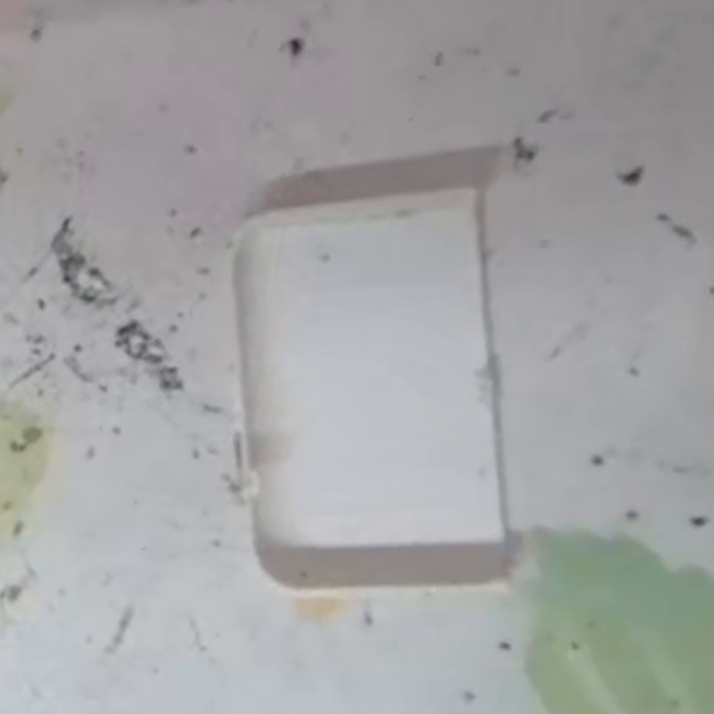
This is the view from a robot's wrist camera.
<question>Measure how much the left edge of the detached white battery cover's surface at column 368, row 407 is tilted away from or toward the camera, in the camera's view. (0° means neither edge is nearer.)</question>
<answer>0°</answer>
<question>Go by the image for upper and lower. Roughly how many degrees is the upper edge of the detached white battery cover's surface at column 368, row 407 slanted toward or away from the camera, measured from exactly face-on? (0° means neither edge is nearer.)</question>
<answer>0°</answer>
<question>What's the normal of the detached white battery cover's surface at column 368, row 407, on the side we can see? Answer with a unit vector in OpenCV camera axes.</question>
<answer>(0.00, -0.03, -1.00)</answer>
